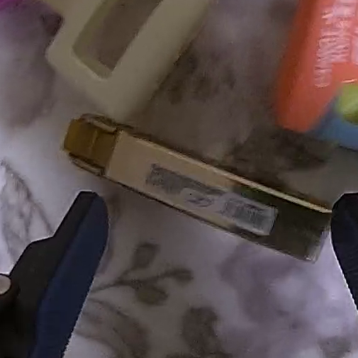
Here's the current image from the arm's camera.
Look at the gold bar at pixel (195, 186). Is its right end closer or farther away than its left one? closer
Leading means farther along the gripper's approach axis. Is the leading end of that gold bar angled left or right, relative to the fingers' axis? left
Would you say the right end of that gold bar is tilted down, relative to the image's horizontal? yes
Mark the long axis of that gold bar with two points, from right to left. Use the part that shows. (324, 239) and (68, 126)
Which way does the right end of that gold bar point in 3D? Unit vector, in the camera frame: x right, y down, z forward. (0.90, 0.41, -0.17)
